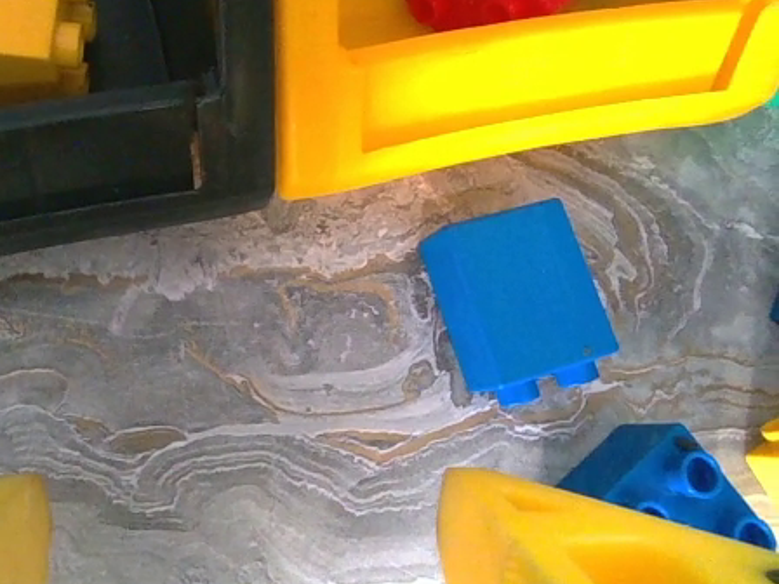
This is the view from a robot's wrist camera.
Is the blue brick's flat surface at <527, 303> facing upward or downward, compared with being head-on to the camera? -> Up
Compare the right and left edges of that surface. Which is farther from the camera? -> Right
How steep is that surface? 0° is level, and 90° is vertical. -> 2 deg
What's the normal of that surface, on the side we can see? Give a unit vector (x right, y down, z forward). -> (0.34, -0.20, -0.92)
